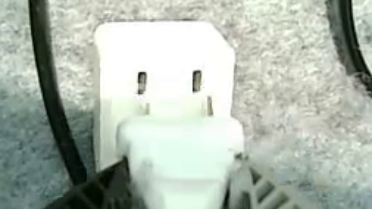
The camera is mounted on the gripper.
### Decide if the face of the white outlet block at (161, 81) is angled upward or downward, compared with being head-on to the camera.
down

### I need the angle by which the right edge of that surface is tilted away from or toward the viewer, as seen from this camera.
away by 4 degrees

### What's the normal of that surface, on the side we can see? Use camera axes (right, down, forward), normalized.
[0.10, 0.27, -0.96]

